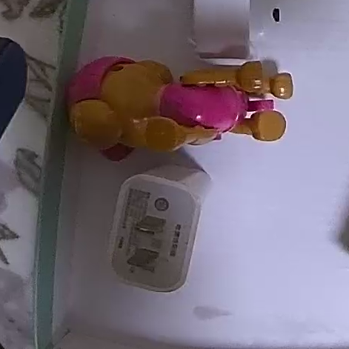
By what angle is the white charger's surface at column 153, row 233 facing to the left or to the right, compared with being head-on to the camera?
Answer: 13 degrees left
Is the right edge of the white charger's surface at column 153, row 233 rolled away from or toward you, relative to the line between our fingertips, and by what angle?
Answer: 6 degrees toward
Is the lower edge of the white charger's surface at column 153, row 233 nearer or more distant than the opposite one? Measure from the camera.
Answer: more distant
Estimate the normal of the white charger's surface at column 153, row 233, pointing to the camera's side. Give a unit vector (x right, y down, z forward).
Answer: x=-0.18, y=0.13, z=-0.97
